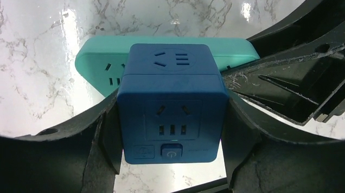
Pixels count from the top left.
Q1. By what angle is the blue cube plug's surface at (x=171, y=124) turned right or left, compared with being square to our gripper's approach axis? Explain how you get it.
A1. Normal (right, down, forward): [0.05, 0.58, -0.81]
Fingers: [0.01, -0.86, 0.51]
Result: 4° right

